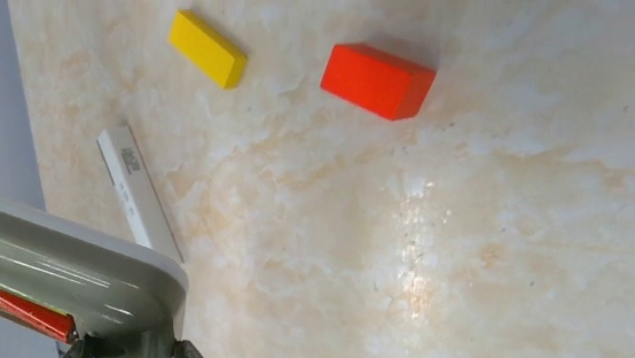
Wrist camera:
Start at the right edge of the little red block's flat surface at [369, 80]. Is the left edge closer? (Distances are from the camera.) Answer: no
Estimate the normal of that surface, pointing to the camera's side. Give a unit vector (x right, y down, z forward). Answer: x=-0.61, y=0.17, z=-0.77
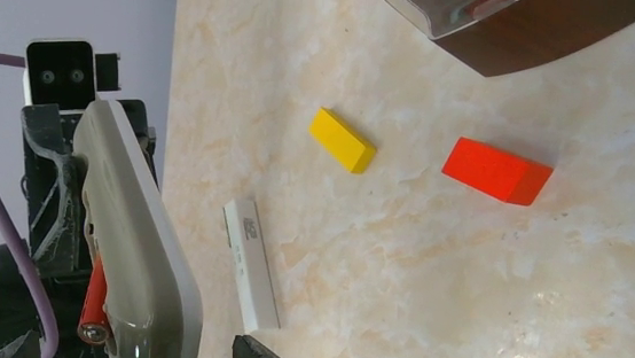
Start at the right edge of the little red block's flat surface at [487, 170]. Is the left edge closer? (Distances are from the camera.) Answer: no
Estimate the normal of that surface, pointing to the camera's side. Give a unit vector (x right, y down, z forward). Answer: x=-0.75, y=-0.13, z=-0.65
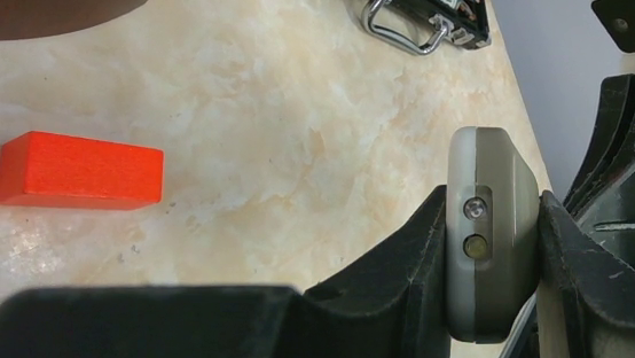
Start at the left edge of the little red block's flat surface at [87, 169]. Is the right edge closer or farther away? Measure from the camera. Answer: farther away
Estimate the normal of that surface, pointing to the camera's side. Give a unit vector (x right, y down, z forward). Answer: x=0.68, y=-0.16, z=-0.72
